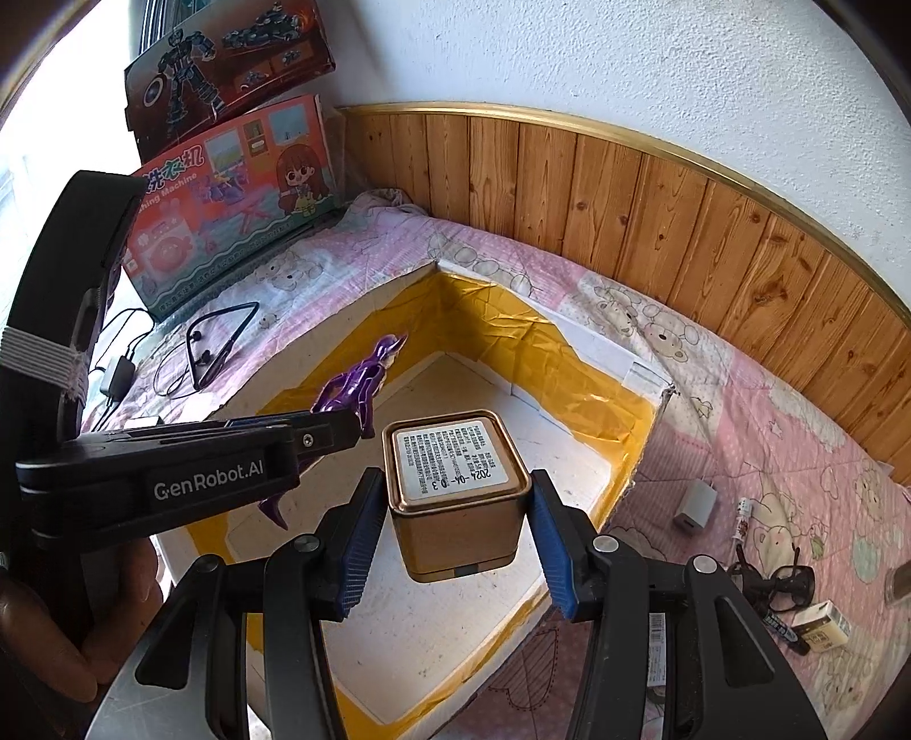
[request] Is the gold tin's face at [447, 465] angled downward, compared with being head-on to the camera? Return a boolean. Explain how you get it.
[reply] Normal (right, down, forward): [-0.01, -0.85, -0.52]
Result: false
